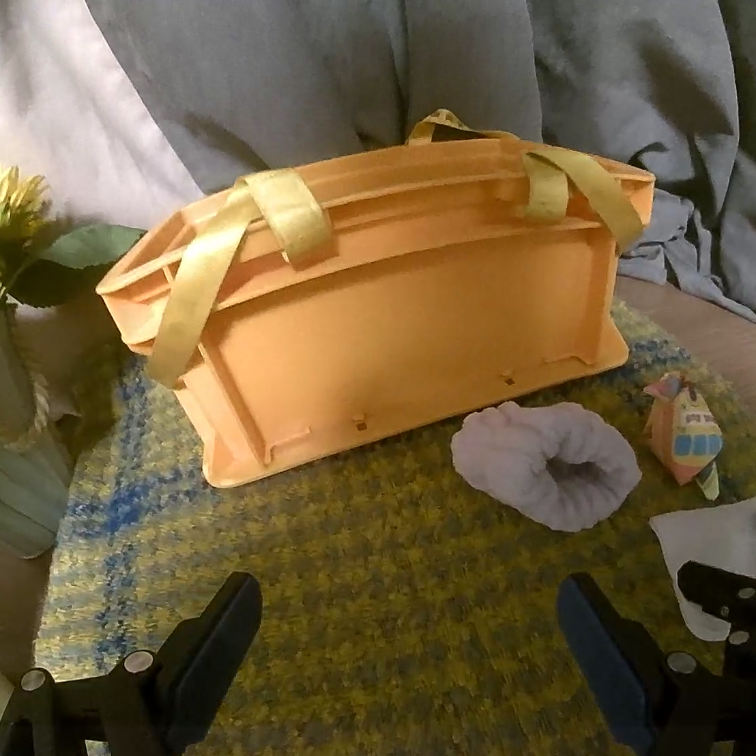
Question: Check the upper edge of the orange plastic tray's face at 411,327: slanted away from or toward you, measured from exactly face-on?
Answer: toward

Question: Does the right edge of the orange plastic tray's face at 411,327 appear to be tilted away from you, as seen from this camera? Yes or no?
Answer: yes

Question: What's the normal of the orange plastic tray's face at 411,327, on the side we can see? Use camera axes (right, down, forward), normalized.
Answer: x=0.25, y=0.58, z=-0.77

